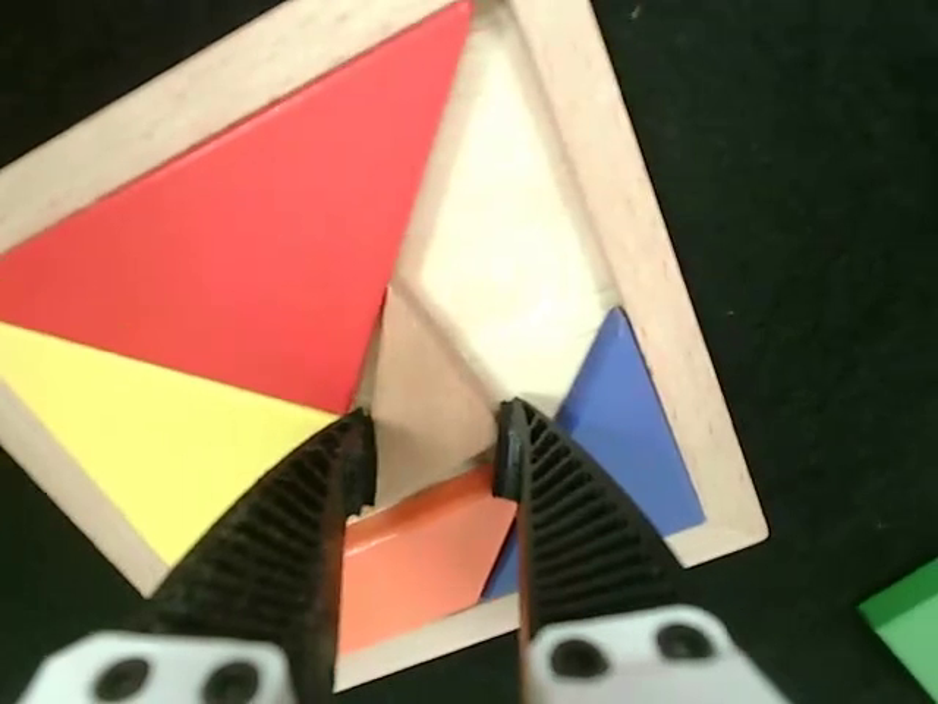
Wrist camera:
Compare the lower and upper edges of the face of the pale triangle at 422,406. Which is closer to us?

Upper

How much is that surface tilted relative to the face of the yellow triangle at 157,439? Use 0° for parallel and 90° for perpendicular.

1 degree

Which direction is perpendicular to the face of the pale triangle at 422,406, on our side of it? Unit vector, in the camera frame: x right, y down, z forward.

(0.05, 0.47, -0.88)

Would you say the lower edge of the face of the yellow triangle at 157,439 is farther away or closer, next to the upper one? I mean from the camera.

Farther away

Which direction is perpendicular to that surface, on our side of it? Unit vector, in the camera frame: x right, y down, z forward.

(0.04, 0.47, -0.88)

